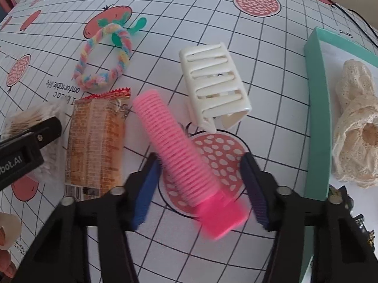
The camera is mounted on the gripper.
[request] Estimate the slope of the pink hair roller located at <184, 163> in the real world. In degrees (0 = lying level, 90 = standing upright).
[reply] 4 degrees
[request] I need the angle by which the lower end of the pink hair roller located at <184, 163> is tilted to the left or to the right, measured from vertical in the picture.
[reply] to the right by 32 degrees
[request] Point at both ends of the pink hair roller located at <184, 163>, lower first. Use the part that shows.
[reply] <231, 231> and <143, 92>
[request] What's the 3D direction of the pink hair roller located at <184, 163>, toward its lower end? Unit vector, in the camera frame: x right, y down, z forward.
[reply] (0.53, 0.84, -0.15)
